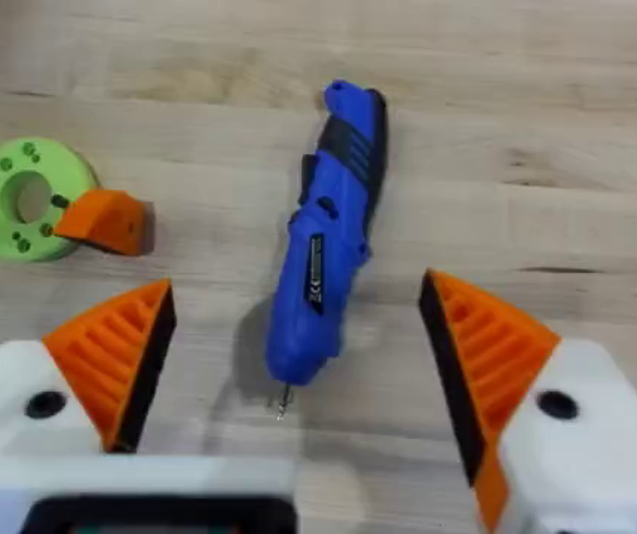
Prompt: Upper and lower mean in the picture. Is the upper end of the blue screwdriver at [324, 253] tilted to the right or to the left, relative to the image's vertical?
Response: Right.

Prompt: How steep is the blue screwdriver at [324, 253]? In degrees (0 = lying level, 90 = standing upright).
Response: 3 degrees.

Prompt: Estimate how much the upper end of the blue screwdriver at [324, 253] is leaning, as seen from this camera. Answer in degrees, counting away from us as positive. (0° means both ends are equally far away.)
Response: 11

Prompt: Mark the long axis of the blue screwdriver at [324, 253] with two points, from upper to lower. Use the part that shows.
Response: [368, 86] and [281, 417]

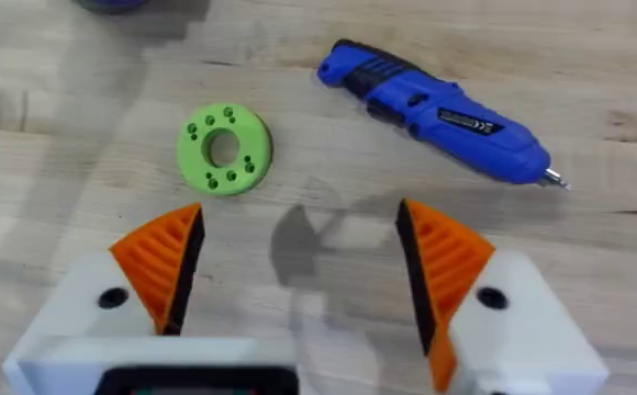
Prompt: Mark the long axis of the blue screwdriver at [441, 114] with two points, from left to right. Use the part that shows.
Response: [329, 49] and [569, 189]

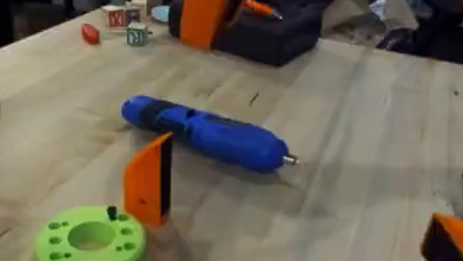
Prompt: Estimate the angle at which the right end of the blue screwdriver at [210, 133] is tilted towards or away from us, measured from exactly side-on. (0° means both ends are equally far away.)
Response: Towards by 28 degrees.

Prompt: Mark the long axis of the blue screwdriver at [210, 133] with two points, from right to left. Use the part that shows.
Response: [296, 164] and [123, 102]

